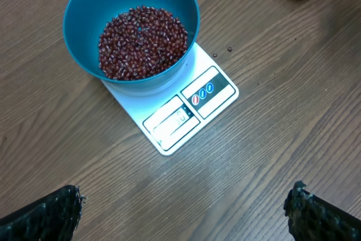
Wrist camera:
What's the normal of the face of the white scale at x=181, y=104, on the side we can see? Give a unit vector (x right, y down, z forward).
x=0.02, y=-0.15, z=-0.99
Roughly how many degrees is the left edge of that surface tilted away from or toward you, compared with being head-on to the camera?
1° toward.
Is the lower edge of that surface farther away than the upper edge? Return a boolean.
False
